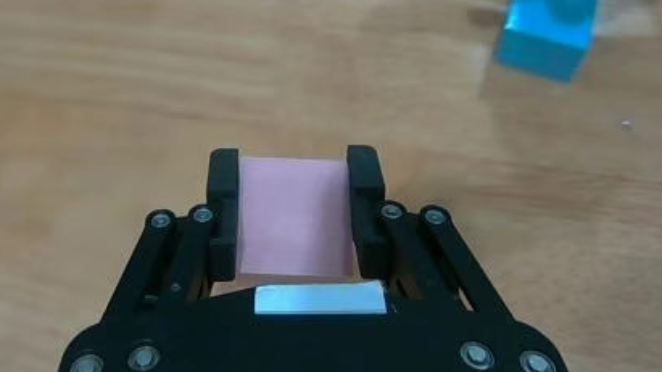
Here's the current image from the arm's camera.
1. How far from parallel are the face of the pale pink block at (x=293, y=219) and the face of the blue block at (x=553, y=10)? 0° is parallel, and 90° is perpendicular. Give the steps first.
Normal (right, down, forward): x=0.11, y=-0.28, z=-0.95
Other normal: x=-0.08, y=-0.25, z=-0.97
Result: 11°.
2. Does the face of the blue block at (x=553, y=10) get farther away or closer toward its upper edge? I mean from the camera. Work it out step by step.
Normal (right, down, forward): x=-0.08, y=-0.25, z=-0.97
Result: Farther away.
